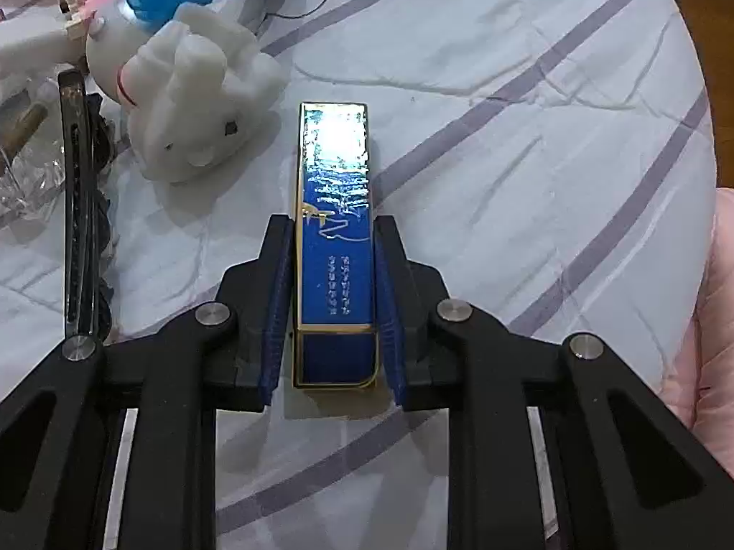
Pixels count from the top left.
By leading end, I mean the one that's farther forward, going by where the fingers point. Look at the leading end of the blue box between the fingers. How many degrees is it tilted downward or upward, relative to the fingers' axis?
upward by 41 degrees
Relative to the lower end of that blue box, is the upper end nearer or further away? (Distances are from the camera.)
further away
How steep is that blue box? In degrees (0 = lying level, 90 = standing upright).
2 degrees
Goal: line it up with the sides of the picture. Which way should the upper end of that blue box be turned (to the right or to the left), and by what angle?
turn it to the right by 1 degree
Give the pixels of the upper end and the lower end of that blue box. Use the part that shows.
<332, 102> and <335, 387>
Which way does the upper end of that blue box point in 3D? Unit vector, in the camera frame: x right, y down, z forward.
x=-0.04, y=-0.97, z=0.24
